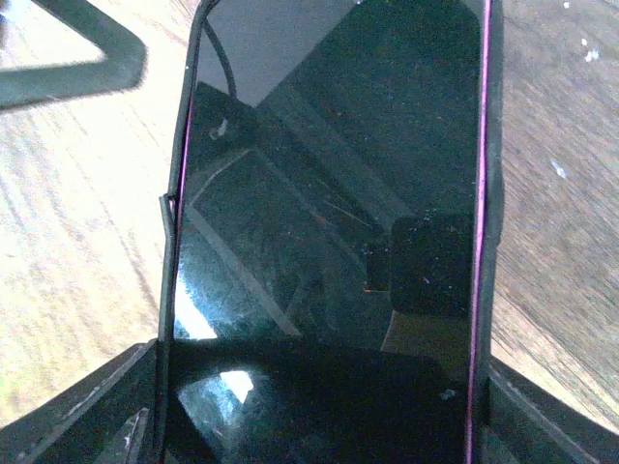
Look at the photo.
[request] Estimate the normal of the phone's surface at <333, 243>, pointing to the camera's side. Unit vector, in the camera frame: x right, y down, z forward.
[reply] [-0.24, -0.09, -0.97]
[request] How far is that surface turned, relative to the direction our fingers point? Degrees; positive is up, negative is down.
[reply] 30
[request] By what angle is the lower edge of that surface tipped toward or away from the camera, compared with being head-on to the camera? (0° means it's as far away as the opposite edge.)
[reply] Toward by 3°
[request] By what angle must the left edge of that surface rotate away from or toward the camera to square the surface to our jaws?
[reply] Turn it toward the camera by 13°
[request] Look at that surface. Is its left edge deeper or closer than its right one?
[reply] Deeper
